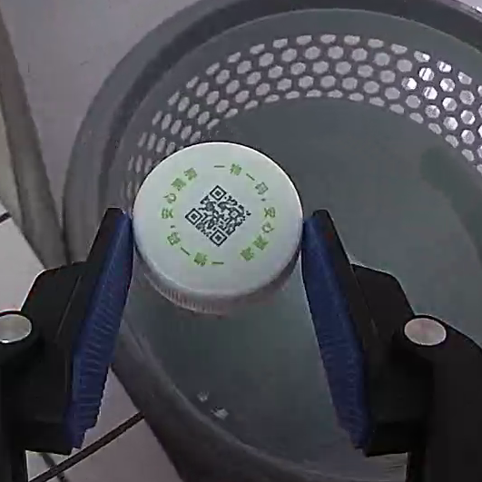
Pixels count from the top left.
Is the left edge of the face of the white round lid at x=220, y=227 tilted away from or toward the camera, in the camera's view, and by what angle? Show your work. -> Normal (right, down, forward): x=0.05, y=-0.31, z=-0.95
Result: toward the camera by 1°
